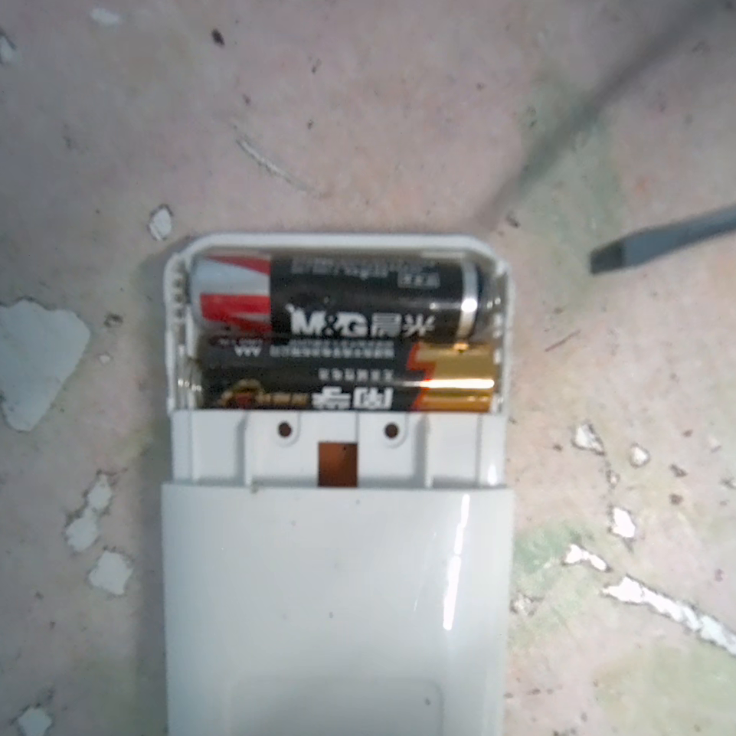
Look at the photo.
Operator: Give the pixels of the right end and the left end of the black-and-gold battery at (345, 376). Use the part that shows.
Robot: (498, 380) and (194, 373)
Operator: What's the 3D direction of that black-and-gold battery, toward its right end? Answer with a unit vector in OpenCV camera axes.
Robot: x=0.99, y=0.03, z=0.10
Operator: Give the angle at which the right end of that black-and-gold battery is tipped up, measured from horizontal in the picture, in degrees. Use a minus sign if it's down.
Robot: -1
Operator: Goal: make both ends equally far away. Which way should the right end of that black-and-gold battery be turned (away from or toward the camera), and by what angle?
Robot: Turn it toward the camera by 4°
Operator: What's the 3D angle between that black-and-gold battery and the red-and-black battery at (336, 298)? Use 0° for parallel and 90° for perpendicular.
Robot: 1°
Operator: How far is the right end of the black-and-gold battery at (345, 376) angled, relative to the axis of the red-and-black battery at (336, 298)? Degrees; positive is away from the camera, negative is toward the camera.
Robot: 0
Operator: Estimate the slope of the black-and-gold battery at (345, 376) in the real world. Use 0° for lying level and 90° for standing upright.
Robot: 1°
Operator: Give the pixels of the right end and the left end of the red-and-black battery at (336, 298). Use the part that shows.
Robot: (481, 305) and (190, 290)
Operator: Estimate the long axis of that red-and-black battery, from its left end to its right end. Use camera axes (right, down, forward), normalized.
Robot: x=0.99, y=0.05, z=0.09
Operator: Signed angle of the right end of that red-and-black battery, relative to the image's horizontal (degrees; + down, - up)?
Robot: 3
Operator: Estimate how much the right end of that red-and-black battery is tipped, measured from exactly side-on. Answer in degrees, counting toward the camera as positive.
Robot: -2
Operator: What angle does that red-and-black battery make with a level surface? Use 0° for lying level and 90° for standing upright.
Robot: 1°
